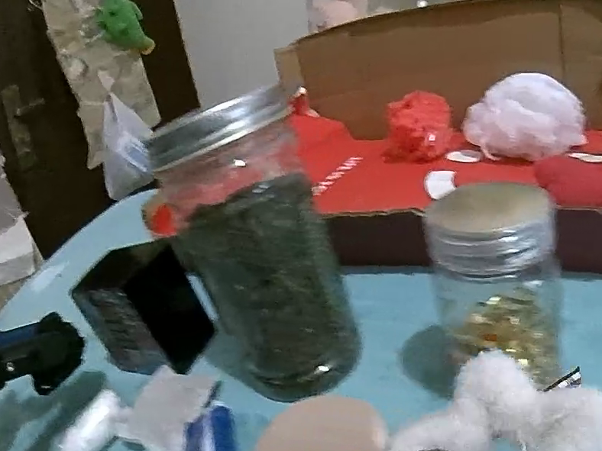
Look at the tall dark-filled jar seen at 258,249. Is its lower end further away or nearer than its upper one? further away
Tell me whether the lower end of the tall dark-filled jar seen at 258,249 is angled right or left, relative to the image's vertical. right
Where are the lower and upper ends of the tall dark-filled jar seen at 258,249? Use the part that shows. 323,390 and 206,105
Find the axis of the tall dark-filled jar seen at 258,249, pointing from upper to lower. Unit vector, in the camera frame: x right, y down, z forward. x=0.33, y=0.88, z=0.35
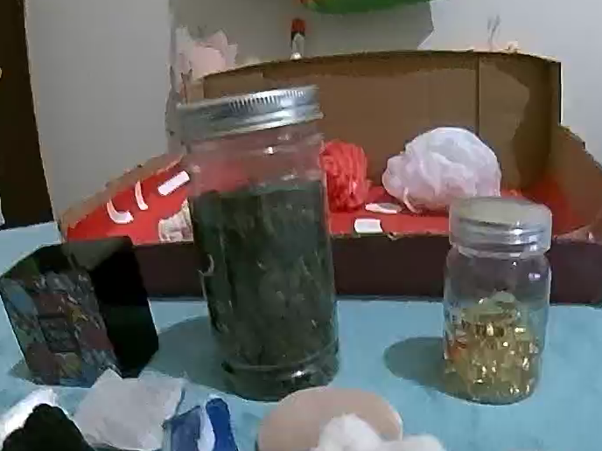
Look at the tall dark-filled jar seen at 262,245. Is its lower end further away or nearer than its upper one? further away
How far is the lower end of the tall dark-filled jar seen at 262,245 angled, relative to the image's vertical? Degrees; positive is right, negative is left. 6
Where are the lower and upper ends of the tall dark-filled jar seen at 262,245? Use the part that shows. 283,397 and 249,93
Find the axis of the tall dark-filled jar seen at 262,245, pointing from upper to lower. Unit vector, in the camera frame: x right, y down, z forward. x=0.09, y=0.96, z=0.28
